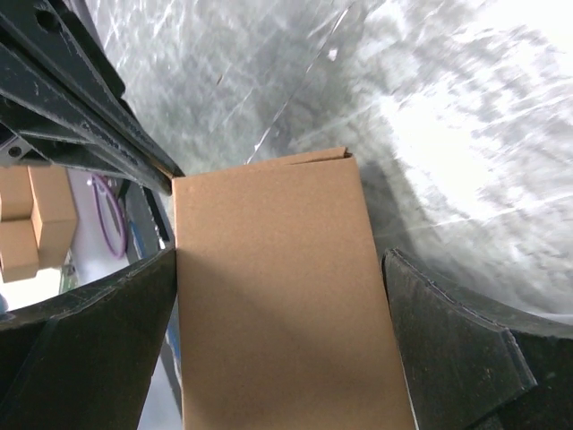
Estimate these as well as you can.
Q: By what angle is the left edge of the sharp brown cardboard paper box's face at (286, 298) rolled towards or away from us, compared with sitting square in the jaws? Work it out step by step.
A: Normal (right, down, forward): x=-0.06, y=-0.30, z=-0.95
Line between the fingertips: x=1.00, y=0.00, z=-0.03
Result: away by 2°
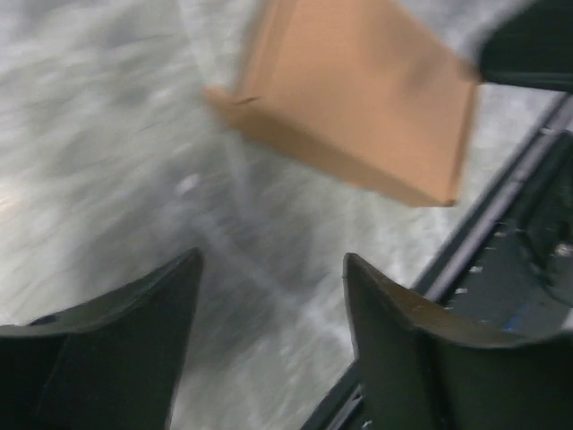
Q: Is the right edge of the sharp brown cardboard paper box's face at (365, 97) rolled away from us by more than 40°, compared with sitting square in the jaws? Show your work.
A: Normal (right, down, forward): x=0.51, y=-0.01, z=-0.86
Line between the fingertips: x=1.00, y=0.01, z=0.00
Result: no
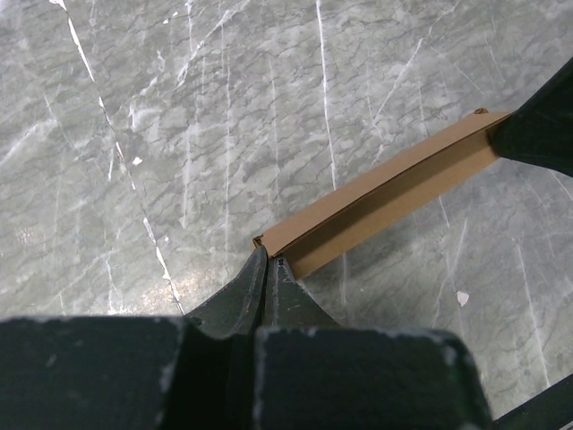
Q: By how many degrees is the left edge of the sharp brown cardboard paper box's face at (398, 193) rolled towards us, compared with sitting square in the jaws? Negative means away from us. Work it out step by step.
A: Normal (right, down, forward): x=0.27, y=0.22, z=-0.94
Line between the fingertips: x=1.00, y=0.01, z=0.00
Result: 16
